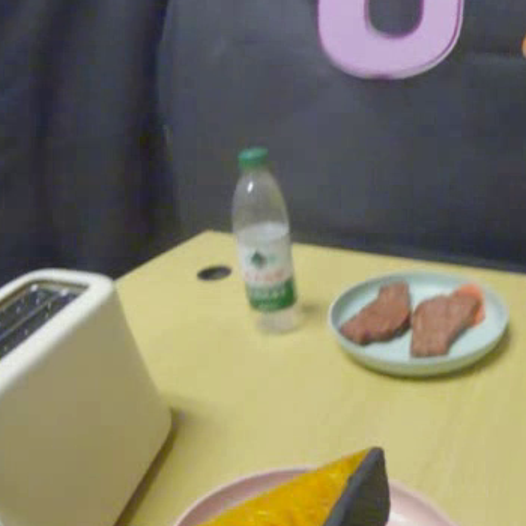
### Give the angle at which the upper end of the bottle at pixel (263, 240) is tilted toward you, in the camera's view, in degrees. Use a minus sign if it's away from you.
15

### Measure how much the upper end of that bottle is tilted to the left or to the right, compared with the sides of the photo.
6° left.

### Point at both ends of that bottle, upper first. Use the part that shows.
(257, 147) and (276, 332)

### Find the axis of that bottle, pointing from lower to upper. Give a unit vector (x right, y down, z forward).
x=-0.11, y=-0.95, z=-0.30

